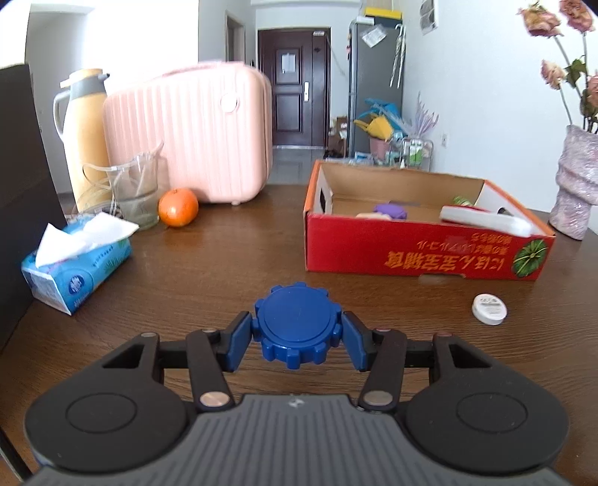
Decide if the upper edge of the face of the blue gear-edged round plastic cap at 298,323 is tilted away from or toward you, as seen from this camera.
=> Away.
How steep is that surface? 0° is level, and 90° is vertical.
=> 7 degrees.
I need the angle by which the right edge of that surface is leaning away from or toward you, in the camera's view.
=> 3 degrees toward.
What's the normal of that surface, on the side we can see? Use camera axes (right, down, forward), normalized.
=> (-0.04, -0.79, -0.61)
